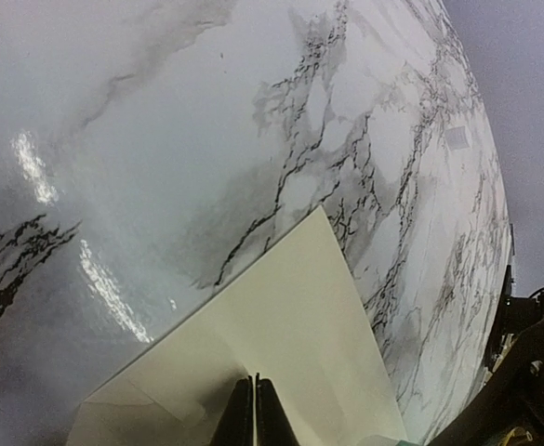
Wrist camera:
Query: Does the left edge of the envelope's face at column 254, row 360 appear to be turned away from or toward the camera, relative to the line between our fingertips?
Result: toward
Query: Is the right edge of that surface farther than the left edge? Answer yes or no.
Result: yes
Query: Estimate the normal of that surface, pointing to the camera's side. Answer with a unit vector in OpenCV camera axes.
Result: [0.63, -0.06, -0.78]
